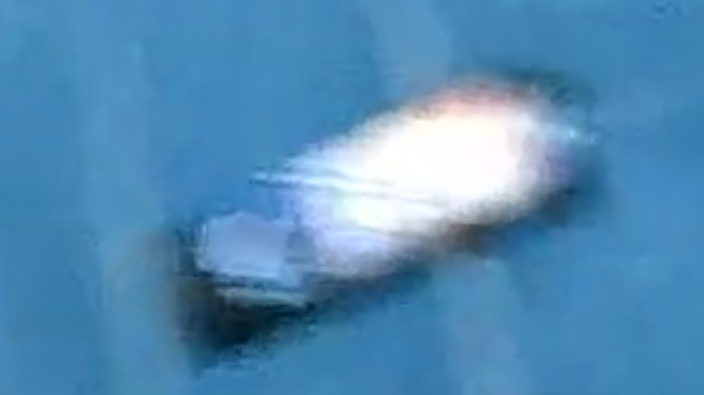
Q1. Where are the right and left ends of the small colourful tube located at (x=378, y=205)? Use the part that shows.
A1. (x=581, y=116) and (x=179, y=303)

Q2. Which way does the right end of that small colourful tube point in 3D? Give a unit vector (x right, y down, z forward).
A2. [0.86, -0.38, -0.33]

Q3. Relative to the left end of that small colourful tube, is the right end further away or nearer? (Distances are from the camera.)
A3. nearer

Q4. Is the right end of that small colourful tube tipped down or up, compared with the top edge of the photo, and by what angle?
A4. 25 deg up

